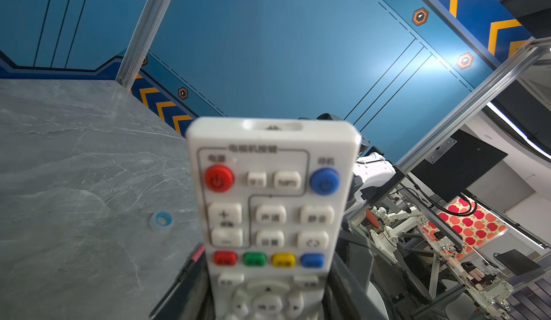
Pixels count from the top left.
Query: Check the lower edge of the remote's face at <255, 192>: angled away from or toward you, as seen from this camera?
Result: Away from me.
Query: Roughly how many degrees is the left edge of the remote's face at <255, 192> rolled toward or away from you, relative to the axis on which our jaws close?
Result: 1 deg away from me.
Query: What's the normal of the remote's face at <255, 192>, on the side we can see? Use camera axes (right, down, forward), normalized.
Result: [0.03, 0.46, -0.89]
